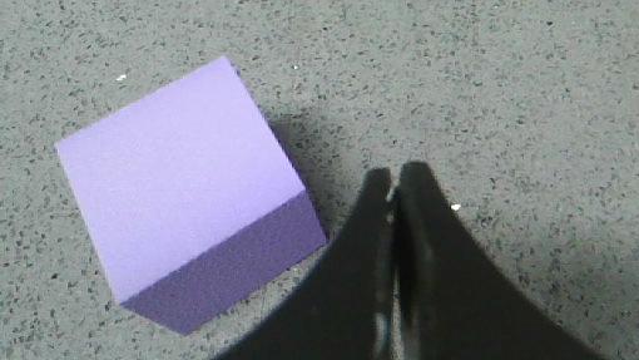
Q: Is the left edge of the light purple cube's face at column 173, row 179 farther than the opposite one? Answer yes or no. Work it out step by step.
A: Normal (right, down, forward): x=-0.11, y=-0.34, z=-0.93
Result: Yes.
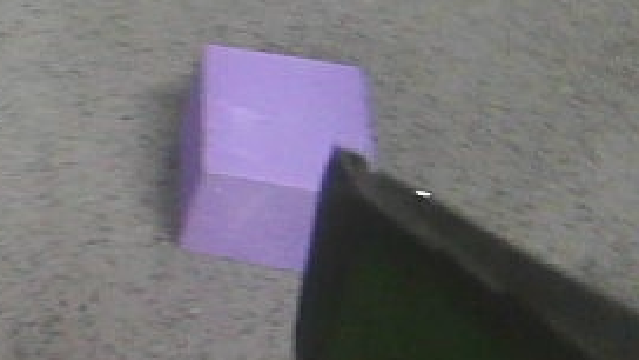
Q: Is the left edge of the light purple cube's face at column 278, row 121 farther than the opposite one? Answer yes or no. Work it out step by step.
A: Normal (right, down, forward): x=0.29, y=-0.52, z=-0.80
Result: No.
